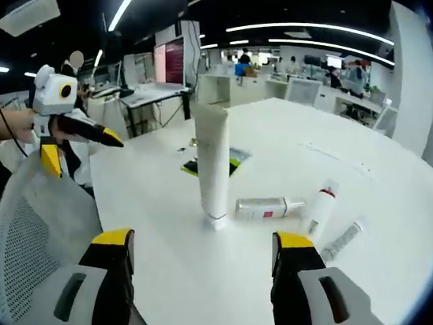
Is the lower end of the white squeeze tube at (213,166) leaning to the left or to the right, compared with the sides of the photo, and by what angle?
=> To the right by 3 degrees.
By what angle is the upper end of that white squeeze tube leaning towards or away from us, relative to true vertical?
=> Away from us by 2 degrees.
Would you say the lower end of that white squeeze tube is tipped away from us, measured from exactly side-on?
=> Yes.
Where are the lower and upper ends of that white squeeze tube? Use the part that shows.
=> (215,229) and (209,103)
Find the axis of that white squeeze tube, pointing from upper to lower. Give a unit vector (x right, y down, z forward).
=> [0.03, 0.86, 0.51]
